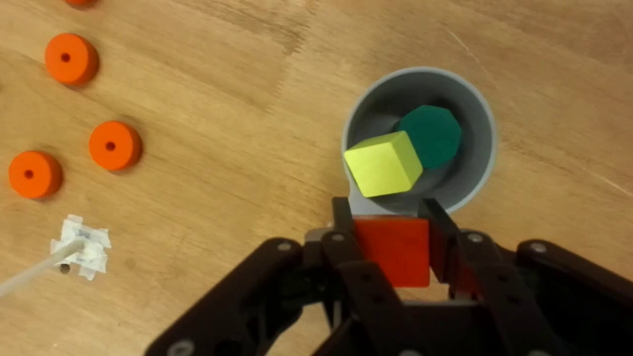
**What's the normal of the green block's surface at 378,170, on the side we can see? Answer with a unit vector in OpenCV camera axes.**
x=-0.41, y=0.23, z=-0.88

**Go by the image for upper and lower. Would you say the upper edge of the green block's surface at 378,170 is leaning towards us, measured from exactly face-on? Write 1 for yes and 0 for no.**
1

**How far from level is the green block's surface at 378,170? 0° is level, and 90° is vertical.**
22 degrees

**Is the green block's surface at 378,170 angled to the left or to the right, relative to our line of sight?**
to the left

